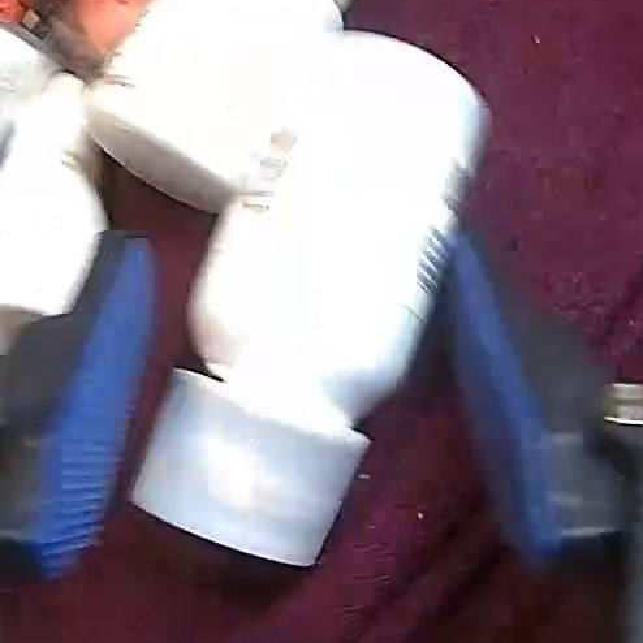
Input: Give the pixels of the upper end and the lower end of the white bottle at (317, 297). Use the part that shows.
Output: (415, 48) and (211, 541)
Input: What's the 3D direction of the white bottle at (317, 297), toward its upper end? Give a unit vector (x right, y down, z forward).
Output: (0.37, -0.93, 0.07)
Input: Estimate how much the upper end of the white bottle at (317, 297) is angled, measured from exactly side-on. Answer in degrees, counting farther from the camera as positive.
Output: 6
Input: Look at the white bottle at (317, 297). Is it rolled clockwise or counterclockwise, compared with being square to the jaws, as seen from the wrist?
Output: CW
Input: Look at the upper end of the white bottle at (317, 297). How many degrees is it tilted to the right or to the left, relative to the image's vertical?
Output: 22° right
